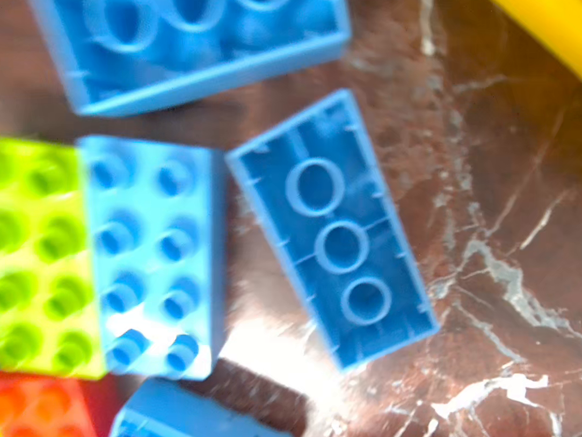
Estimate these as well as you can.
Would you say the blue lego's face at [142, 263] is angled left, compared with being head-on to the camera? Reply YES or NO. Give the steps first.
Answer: Normal (right, down, forward): [-0.08, 0.19, -0.98]
Result: YES
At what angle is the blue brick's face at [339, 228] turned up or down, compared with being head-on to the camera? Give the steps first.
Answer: Normal (right, down, forward): [-0.10, 0.19, -0.98]
Result: Down by 12°.
